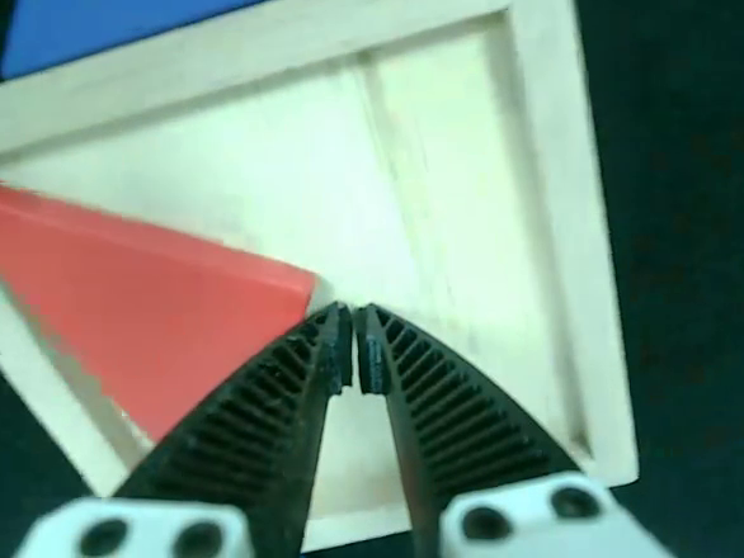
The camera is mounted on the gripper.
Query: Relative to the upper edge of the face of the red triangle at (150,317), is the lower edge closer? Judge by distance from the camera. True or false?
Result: false
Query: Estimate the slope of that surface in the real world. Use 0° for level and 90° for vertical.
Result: 3°
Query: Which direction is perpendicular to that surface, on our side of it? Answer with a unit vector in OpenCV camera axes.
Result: (0.00, 0.52, -0.85)
